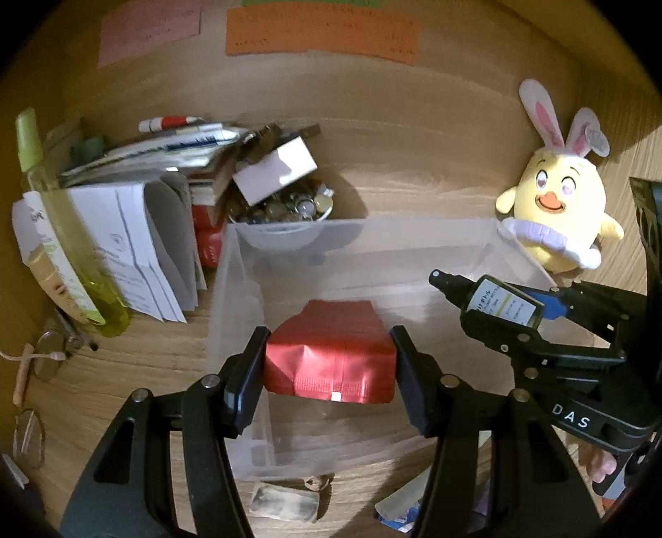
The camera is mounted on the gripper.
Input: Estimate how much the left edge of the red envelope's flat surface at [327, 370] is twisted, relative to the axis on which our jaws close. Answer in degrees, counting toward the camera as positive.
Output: -4
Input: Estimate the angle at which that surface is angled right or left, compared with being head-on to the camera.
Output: left by 4 degrees
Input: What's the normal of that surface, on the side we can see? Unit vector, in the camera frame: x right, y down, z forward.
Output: x=-0.06, y=-0.22, z=-0.97
